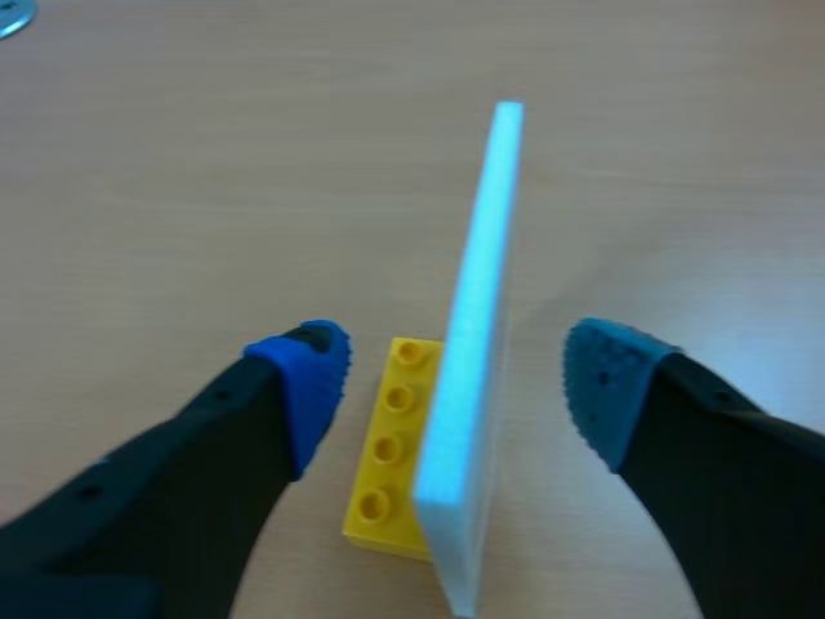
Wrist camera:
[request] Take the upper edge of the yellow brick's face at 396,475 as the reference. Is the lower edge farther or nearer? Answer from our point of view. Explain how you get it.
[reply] Normal (right, down, forward): x=-0.08, y=-0.58, z=-0.81
Result: Nearer
